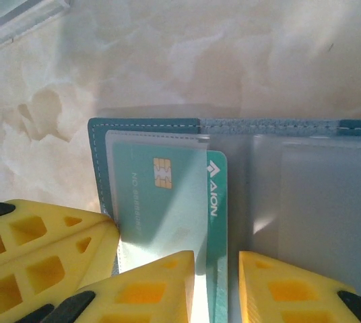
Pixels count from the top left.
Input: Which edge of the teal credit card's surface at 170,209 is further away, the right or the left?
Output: Left
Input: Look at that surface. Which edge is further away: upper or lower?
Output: Lower
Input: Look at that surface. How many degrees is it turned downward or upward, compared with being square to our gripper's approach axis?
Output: 13 degrees up
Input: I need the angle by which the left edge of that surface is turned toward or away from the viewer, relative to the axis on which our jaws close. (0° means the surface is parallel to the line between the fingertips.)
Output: 31 degrees away
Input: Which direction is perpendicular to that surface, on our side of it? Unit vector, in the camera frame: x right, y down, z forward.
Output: [-0.61, 0.19, -0.77]
